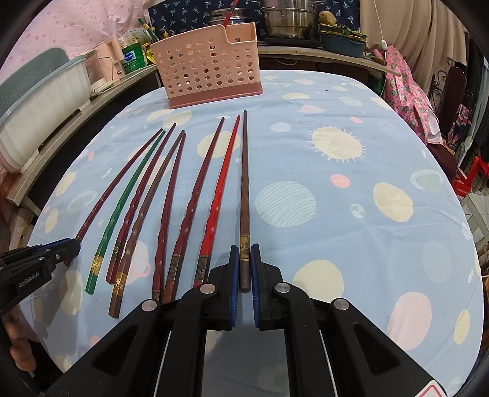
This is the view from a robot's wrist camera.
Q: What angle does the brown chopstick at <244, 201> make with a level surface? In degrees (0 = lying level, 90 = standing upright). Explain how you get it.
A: Ends: upper <245, 110>; lower <244, 293>
Axis, lower to upper (right, down, forward): (0.00, -0.78, 0.63)
Up: (-0.12, -0.62, -0.77)
Result: 0 degrees.
